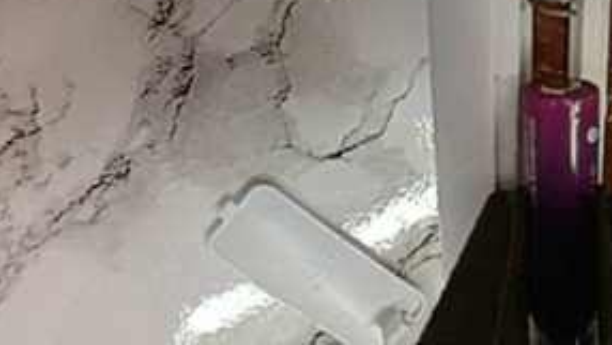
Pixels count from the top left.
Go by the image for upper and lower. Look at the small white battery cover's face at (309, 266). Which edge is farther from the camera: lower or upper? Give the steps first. Normal (right, down, forward): (0.01, 0.33, -0.94)
Result: lower
